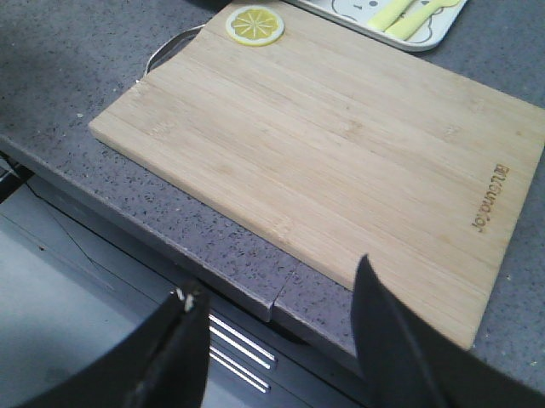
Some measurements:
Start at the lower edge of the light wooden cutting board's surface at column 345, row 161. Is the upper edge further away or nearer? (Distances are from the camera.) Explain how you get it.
Normal (right, down, forward): (0.04, -0.50, -0.87)
Result: Further away
